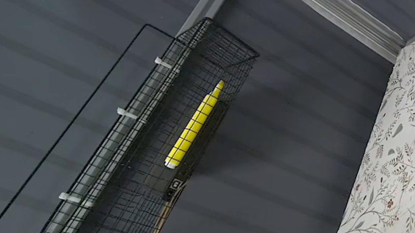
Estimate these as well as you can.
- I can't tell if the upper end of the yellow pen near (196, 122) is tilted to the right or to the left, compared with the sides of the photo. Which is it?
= Right
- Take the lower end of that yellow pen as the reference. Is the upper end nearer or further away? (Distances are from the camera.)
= Further away
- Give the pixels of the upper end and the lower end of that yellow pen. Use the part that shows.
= (222, 81) and (168, 167)
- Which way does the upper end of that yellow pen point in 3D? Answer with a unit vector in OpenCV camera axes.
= (0.48, -0.86, 0.18)
